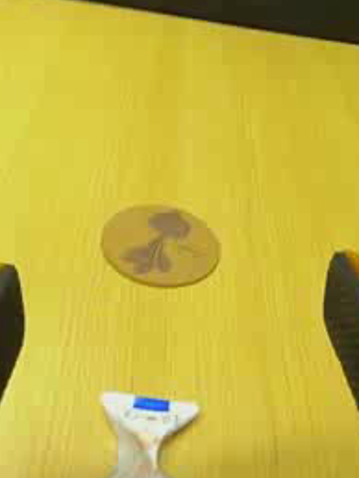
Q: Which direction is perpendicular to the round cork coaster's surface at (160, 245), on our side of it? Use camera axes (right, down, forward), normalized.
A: [0.21, -0.65, -0.73]
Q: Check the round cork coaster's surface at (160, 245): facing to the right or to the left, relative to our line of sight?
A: Right
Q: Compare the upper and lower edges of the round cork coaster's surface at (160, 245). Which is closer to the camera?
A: Lower
